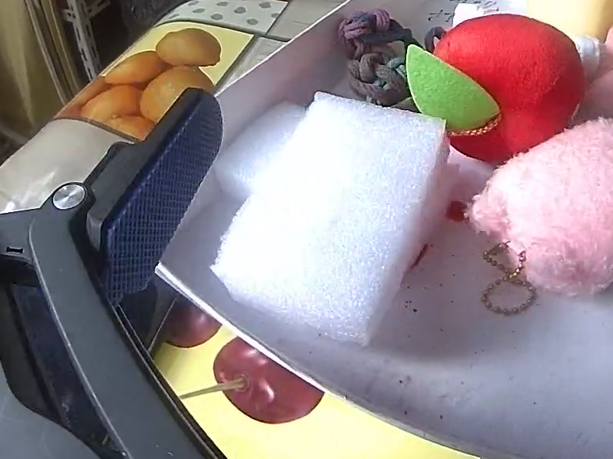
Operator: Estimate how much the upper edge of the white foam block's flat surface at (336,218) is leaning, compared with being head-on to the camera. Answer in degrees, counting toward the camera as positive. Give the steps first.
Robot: Normal (right, down, forward): [-0.29, -0.12, -0.95]
Result: -8
